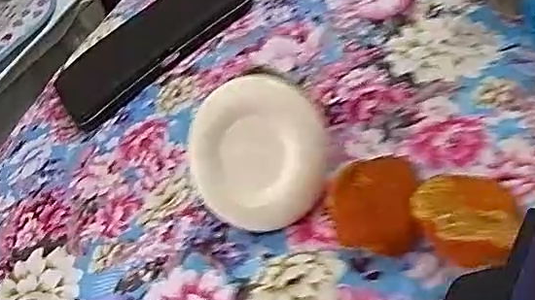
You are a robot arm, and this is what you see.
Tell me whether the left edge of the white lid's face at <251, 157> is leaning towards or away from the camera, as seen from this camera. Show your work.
Normal (right, down, forward): x=-0.24, y=0.01, z=-0.97
Result: away
